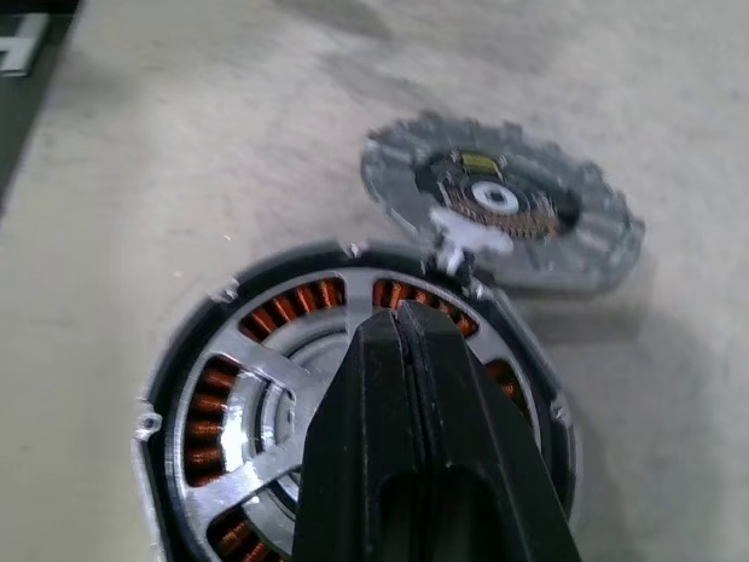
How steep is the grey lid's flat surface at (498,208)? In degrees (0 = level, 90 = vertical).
13 degrees

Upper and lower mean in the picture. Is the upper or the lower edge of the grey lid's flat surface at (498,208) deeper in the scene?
The upper edge

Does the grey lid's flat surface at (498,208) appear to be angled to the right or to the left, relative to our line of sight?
Right

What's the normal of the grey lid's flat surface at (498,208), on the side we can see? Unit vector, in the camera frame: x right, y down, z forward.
[0.20, -0.67, -0.71]

